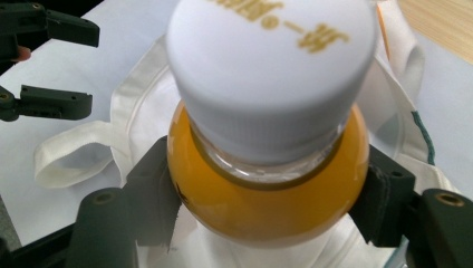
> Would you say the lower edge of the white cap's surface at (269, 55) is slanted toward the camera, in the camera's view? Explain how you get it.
Normal (right, down, forward): x=-0.07, y=-0.29, z=-0.96
Result: yes
